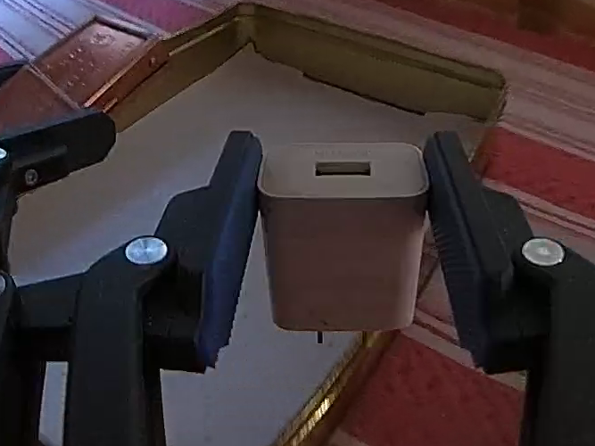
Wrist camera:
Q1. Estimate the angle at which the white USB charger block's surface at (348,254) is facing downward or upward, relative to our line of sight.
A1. 46 degrees downward

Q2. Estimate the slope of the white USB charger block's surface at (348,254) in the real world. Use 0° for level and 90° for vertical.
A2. 86 degrees

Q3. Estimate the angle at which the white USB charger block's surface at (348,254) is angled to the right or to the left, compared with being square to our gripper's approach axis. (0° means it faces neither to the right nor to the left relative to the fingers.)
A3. 1 degree to the left

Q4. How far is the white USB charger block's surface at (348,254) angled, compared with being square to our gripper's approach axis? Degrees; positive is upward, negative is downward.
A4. -5

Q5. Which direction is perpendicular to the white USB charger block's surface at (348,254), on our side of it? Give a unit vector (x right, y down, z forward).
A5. x=-0.08, y=0.67, z=-0.73

